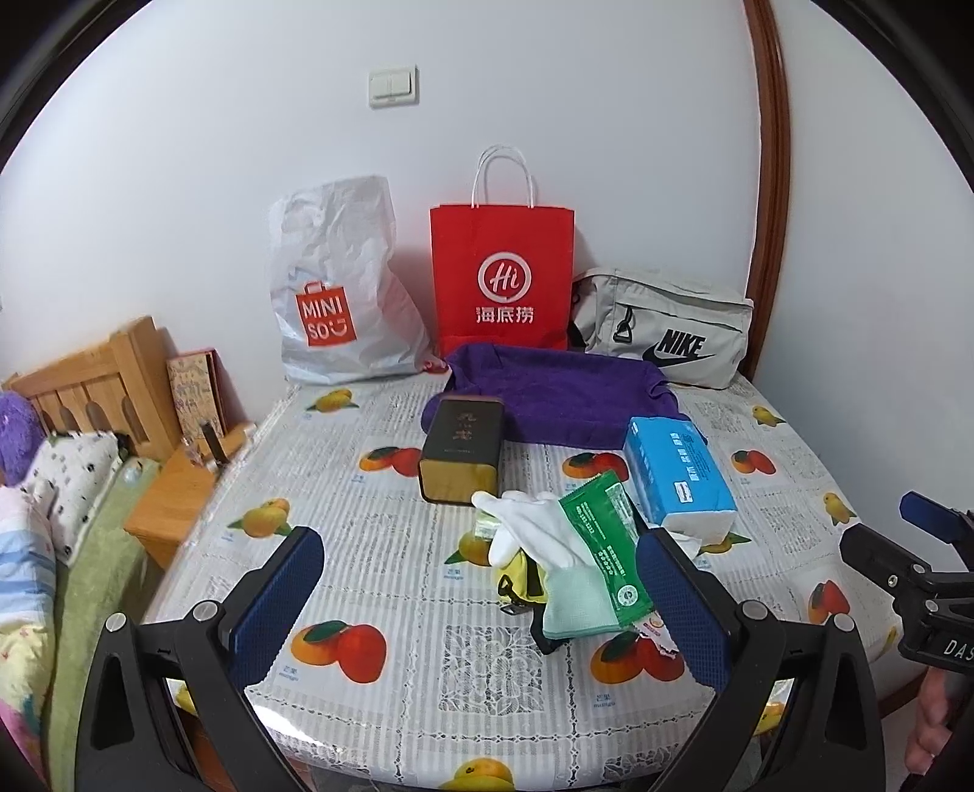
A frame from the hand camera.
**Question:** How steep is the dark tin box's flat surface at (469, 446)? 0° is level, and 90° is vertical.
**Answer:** 1°

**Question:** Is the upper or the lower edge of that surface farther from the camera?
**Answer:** the upper edge

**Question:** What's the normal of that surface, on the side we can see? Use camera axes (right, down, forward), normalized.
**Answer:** [0.01, -0.84, -0.54]

